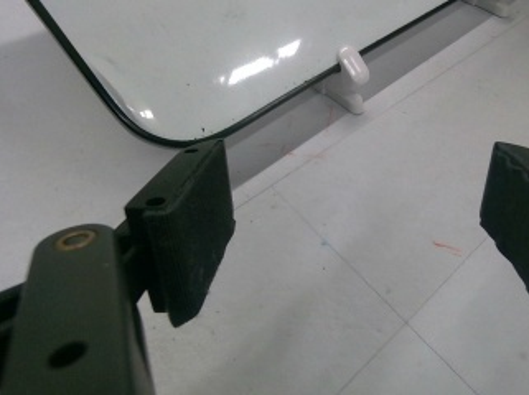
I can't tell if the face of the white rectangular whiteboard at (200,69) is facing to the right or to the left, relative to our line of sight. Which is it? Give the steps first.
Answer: Normal (right, down, forward): x=0.30, y=-0.02, z=-0.95
Result: right
